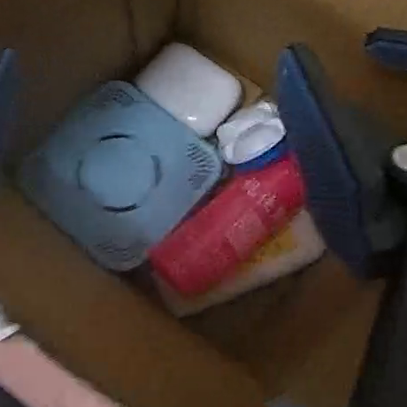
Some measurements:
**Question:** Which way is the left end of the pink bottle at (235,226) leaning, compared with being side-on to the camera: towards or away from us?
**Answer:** Towards

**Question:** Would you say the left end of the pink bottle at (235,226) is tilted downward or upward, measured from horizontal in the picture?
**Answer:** Down

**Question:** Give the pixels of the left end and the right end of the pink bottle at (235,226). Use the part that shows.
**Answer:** (164,281) and (302,167)

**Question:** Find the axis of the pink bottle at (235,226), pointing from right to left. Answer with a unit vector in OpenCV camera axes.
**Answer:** x=-0.76, y=0.63, z=-0.16

